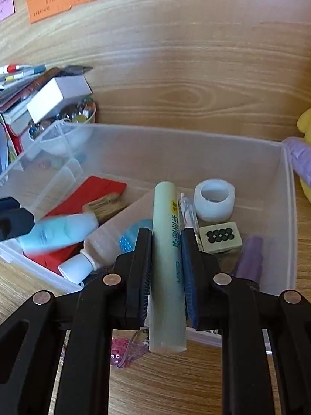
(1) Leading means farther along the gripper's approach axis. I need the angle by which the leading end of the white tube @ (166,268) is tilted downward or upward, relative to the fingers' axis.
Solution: 35 degrees up.
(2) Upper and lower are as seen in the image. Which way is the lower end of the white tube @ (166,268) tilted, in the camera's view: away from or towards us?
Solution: Towards.
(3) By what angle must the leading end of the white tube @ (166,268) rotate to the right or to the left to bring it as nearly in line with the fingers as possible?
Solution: Turn it 1 degree right.
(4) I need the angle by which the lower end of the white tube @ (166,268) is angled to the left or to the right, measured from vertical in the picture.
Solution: 1 degree right.
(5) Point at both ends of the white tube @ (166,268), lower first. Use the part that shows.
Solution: (168,353) and (165,181)
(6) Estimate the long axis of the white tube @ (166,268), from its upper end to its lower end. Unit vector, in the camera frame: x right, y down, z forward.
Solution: [-0.01, 0.83, -0.55]
